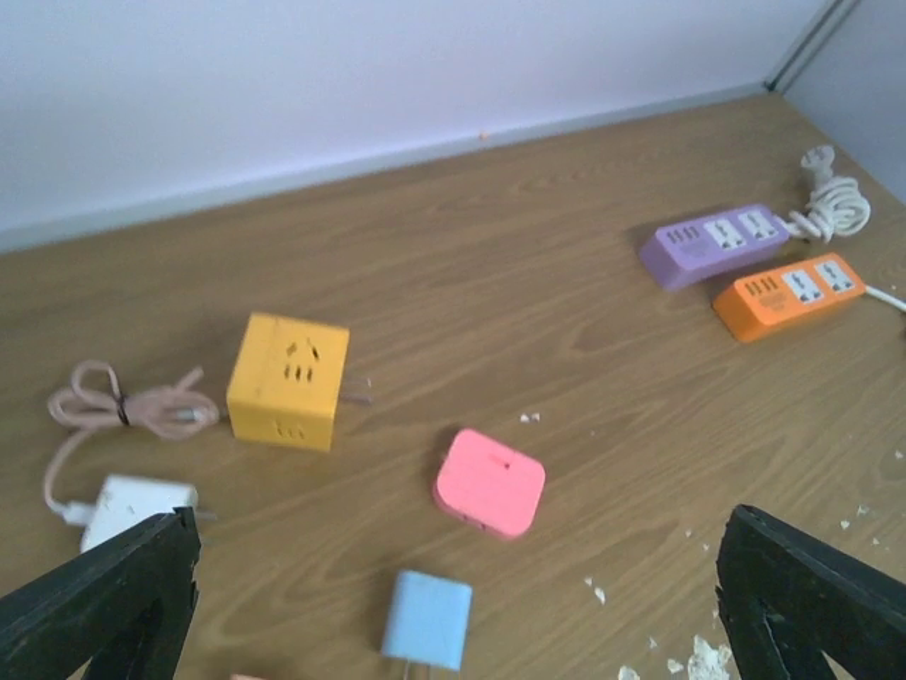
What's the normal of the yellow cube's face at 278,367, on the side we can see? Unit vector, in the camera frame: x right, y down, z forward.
[0.25, -0.54, -0.80]
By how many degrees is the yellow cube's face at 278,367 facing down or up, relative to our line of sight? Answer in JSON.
{"direction": "up", "degrees": 30}
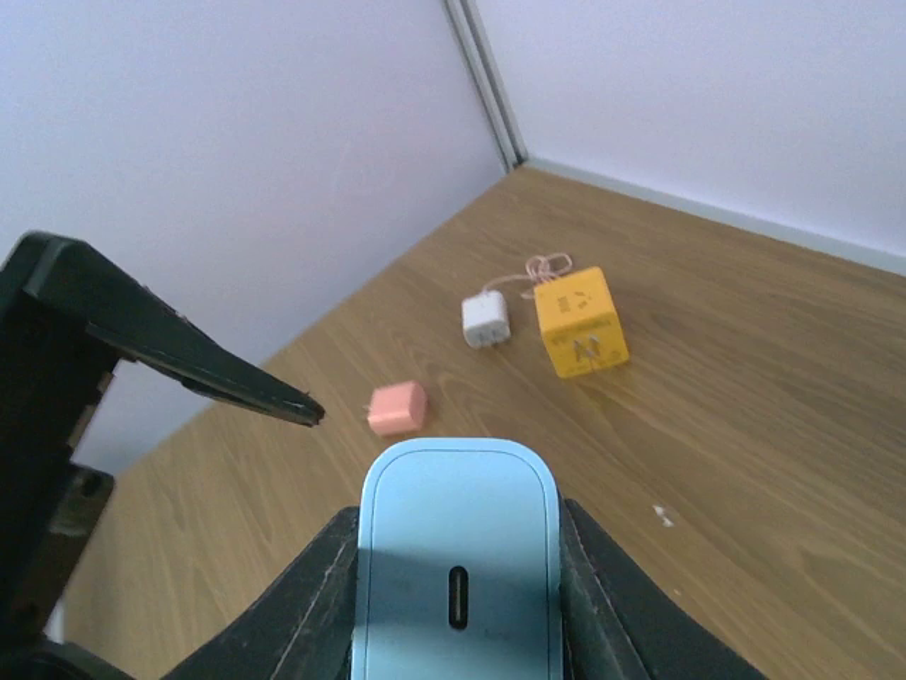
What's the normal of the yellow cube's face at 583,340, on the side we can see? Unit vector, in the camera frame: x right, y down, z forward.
[-0.01, 0.69, -0.73]
